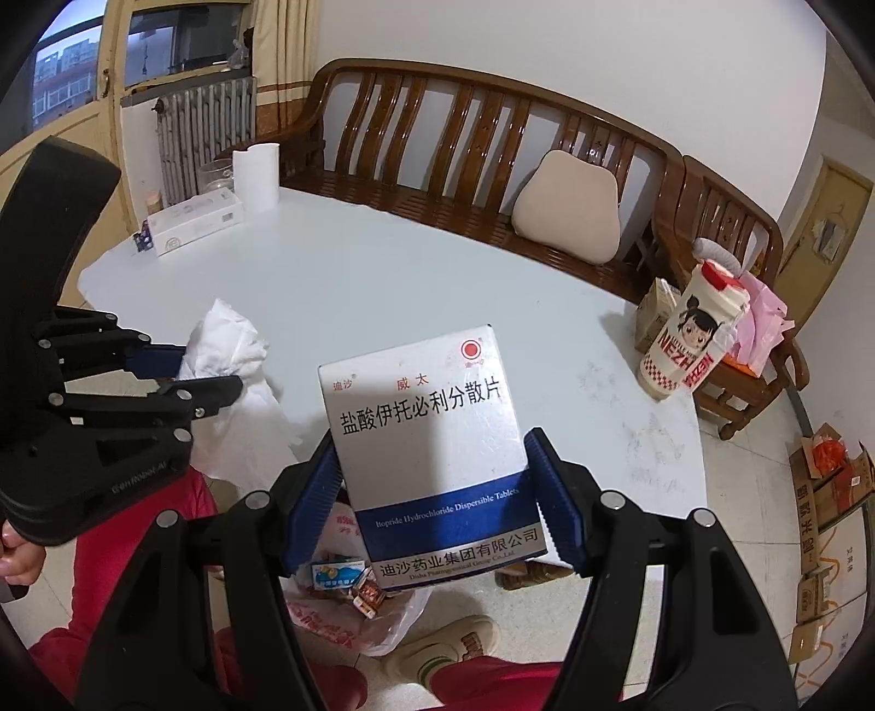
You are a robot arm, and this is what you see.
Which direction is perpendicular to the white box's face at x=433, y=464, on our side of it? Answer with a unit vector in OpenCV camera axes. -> x=0.02, y=-0.17, z=-0.99
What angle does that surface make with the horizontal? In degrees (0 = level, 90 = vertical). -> 33 degrees
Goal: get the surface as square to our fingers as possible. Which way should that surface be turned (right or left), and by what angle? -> turn it 1 degree left
